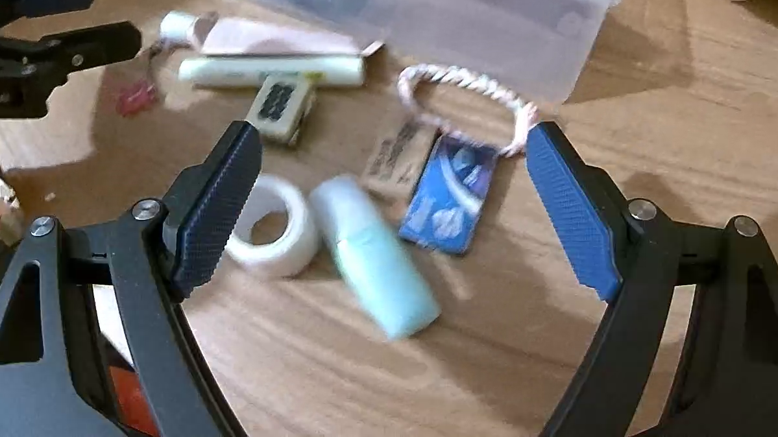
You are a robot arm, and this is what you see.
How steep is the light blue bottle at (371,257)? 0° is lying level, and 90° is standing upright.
2 degrees.
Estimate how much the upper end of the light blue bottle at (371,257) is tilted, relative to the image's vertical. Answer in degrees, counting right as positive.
-33
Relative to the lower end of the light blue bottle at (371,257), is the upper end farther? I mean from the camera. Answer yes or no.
Yes.
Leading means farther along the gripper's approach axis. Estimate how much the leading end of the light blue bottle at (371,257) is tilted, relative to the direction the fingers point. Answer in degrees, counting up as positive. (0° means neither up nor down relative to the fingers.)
26
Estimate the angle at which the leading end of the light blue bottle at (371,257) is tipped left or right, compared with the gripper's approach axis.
34 degrees left.
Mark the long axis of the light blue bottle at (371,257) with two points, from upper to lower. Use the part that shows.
(325,181) and (421,329)
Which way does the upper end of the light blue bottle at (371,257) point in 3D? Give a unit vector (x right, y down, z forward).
[-0.52, -0.80, 0.32]
